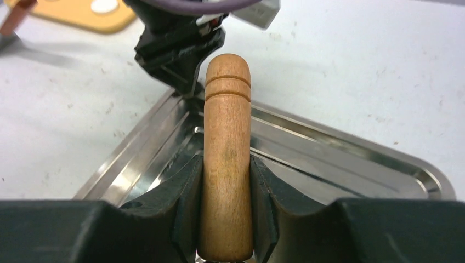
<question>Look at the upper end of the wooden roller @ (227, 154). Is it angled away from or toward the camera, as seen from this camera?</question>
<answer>Away from the camera</answer>
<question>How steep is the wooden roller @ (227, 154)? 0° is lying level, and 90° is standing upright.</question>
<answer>15 degrees</answer>
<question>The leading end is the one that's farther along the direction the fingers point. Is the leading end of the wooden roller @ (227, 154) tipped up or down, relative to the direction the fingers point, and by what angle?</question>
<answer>20 degrees up</answer>
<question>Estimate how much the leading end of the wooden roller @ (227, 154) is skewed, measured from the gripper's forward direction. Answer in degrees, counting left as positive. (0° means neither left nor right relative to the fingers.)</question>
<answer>0</answer>
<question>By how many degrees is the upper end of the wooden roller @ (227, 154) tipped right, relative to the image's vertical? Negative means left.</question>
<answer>0</answer>
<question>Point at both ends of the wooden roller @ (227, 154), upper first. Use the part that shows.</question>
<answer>(228, 54) and (226, 262)</answer>
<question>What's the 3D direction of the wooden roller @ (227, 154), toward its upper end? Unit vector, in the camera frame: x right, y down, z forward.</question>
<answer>[0.00, -0.94, 0.34]</answer>
